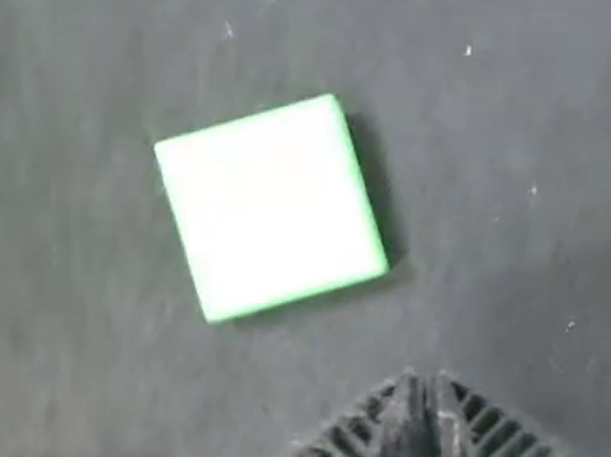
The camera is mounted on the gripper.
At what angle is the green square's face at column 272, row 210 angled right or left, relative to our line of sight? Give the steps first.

Normal (right, down, forward): [-0.25, -0.10, -0.96]
Result: 17° left.

